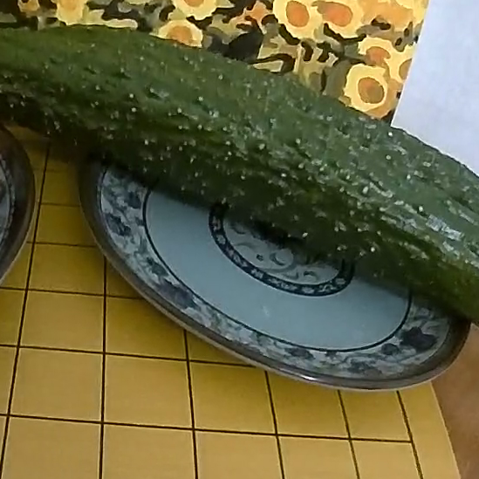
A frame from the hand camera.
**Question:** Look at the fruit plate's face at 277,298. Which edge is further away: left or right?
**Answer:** Right.

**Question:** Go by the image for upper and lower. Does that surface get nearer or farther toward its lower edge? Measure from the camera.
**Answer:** Nearer.

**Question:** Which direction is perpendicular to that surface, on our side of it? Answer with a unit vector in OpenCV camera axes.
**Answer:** (0.27, -0.78, -0.57)

